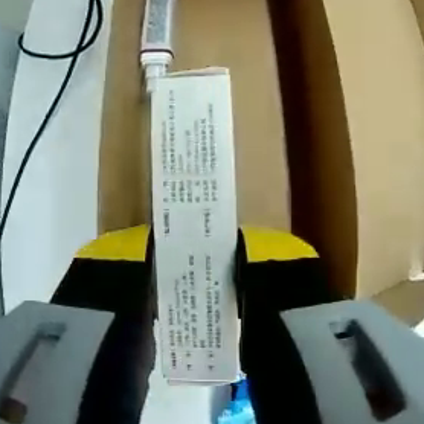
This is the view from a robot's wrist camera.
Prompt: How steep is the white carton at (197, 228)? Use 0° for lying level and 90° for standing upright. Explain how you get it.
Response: Ends: lower (201, 383); upper (192, 69)
Axis, upper to lower (right, down, forward): x=0.03, y=0.99, z=0.11
Up: x=-0.06, y=0.02, z=-1.00
Result: 5 deg

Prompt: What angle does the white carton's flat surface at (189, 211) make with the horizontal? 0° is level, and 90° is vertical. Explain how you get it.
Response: Normal (right, down, forward): x=-0.06, y=0.11, z=-0.99
Up: x=-0.06, y=0.02, z=-1.00
Result: 5 deg

